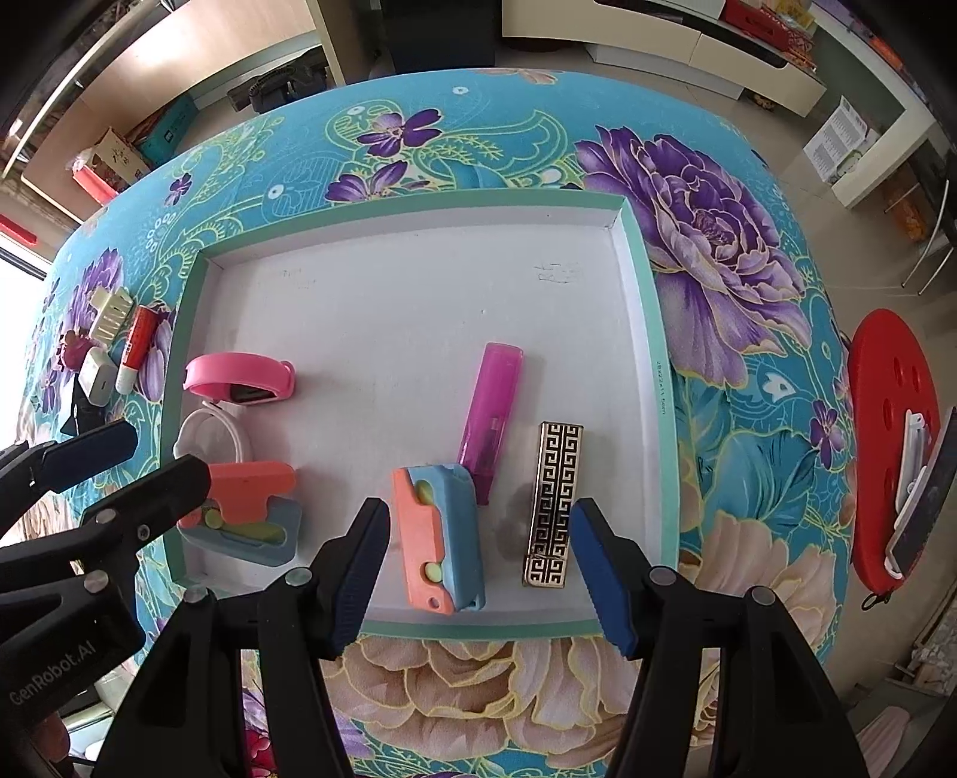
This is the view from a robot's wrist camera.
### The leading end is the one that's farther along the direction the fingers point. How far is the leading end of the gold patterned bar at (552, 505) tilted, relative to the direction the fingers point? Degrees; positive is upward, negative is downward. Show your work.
Ends: upper (561, 422); lower (540, 587)
Axis, lower to upper (right, down, forward): x=0.12, y=-0.97, z=0.20
Fingers: x=-0.01, y=-0.20, z=0.98
Result: 67

